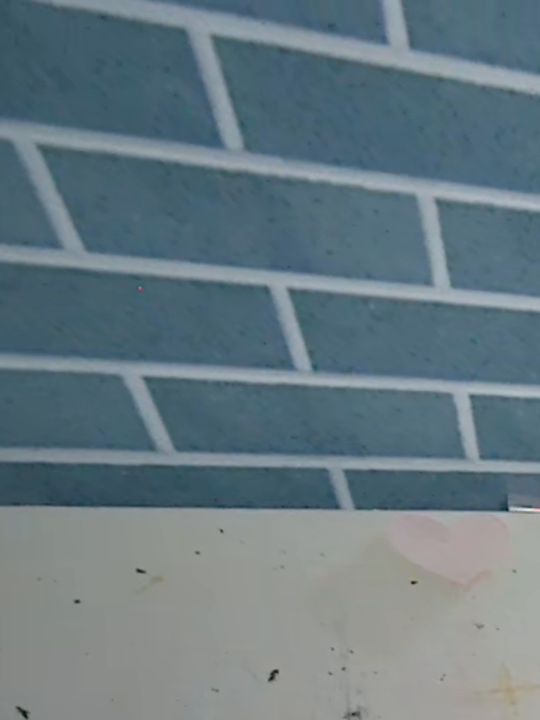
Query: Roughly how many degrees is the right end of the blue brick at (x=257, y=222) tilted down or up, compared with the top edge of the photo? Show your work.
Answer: Ends: right (x=424, y=244); left (x=59, y=197)
Result: Down by 7°.
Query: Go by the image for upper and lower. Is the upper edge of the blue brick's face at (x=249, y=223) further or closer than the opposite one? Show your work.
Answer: Normal (right, down, forward): x=-0.08, y=0.57, z=-0.82
Result: Closer.
